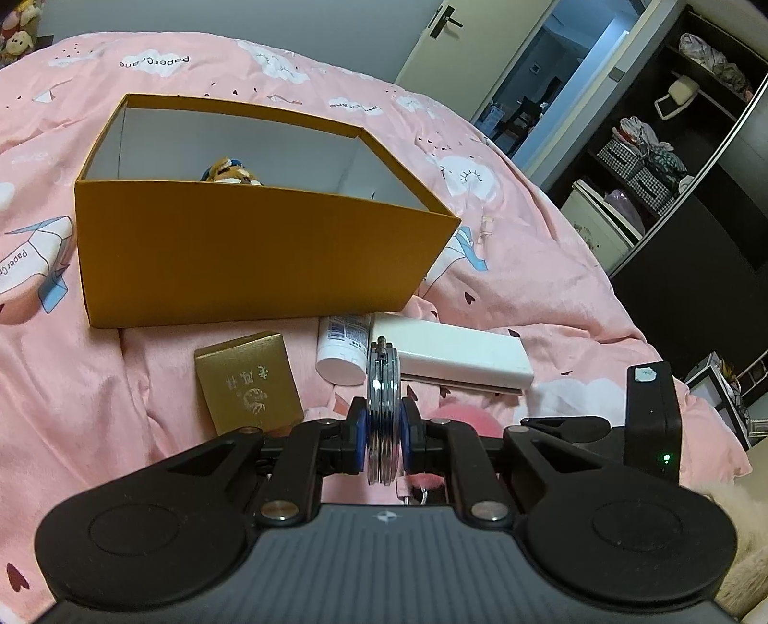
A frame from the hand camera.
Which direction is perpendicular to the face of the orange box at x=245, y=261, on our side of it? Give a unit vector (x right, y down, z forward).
x=0.45, y=0.72, z=-0.54
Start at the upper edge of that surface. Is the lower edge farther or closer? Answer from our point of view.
Farther
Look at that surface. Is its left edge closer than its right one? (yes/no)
Yes
